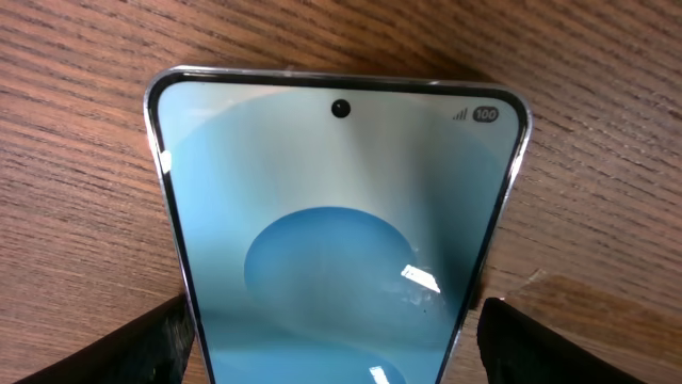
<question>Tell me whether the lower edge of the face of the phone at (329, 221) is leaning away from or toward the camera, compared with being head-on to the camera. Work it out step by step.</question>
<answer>Normal (right, down, forward): x=0.01, y=0.48, z=-0.88
Result: Away from the camera.</answer>
